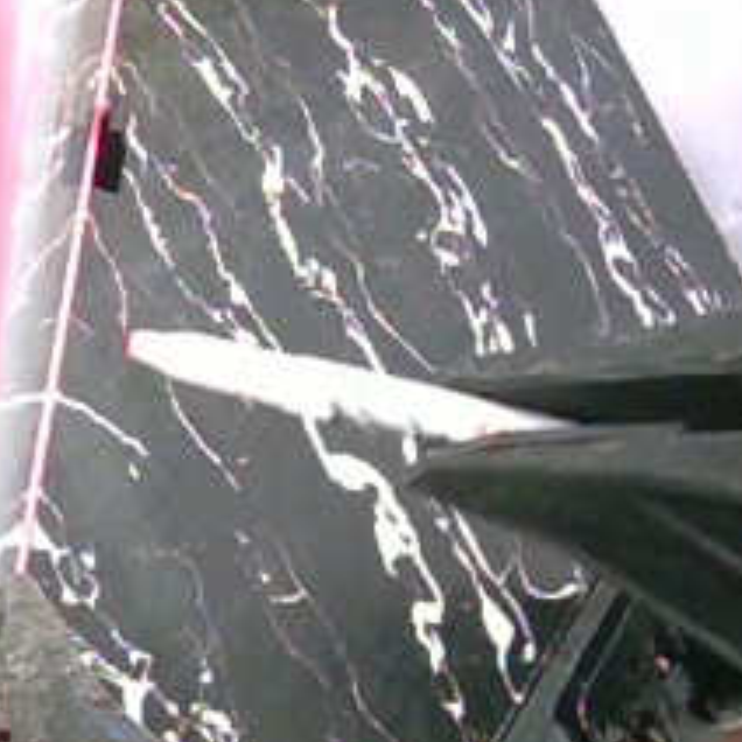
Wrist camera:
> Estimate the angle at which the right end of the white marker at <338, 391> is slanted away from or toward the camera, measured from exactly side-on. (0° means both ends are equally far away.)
8 degrees away
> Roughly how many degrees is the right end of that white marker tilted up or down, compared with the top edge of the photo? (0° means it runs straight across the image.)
12 degrees down
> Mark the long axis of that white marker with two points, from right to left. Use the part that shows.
<562, 438> and <127, 348>
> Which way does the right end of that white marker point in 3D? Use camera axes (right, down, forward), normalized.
(0.97, 0.21, 0.16)
